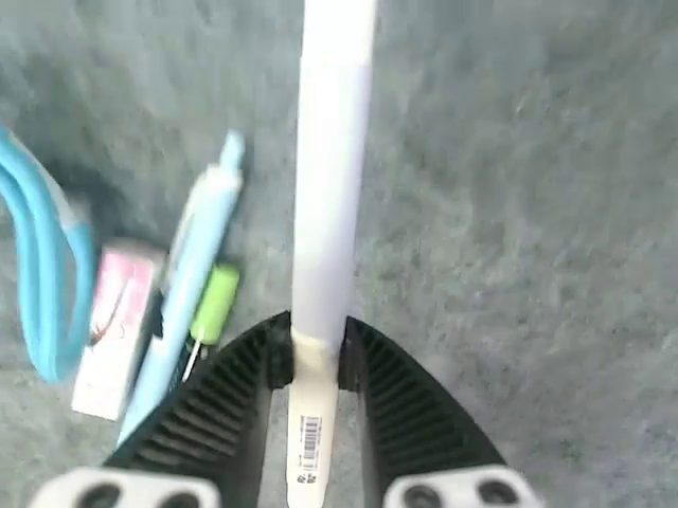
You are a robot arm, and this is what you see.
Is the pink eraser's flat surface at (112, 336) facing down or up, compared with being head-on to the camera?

Down

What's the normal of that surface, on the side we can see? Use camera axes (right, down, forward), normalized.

x=-0.01, y=0.28, z=-0.96

